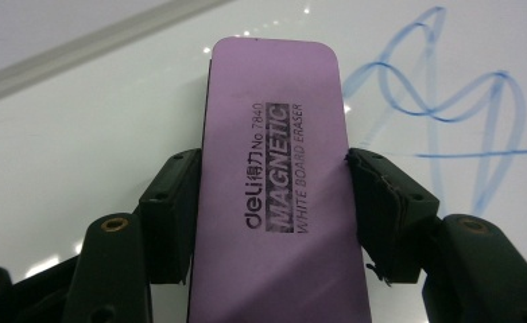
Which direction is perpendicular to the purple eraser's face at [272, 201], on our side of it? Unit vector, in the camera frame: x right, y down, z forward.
[0.10, -0.37, -0.93]
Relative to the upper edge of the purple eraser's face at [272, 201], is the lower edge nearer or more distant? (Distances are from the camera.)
Nearer.
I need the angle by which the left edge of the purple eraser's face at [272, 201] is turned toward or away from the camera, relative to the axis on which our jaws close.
3 degrees toward the camera.
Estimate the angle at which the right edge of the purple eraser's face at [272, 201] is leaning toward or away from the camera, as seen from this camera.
8 degrees away from the camera.
